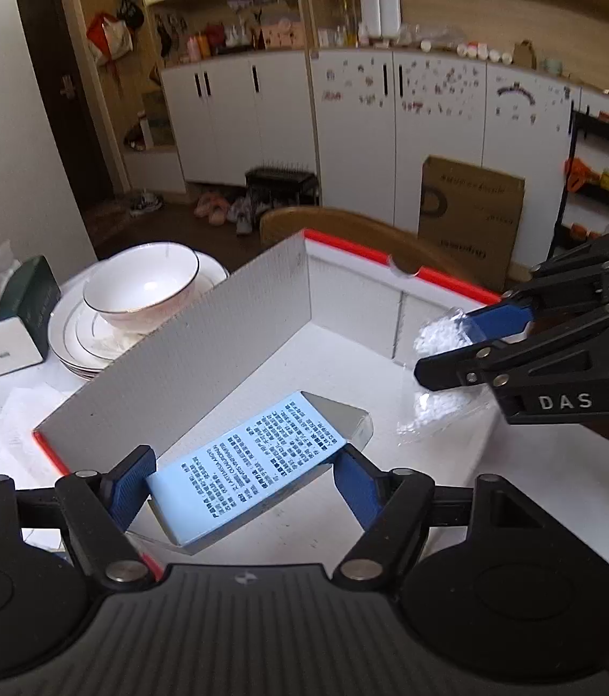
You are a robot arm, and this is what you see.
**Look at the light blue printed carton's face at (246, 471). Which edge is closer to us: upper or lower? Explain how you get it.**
Normal (right, down, forward): x=0.02, y=-0.66, z=-0.75
Result: lower

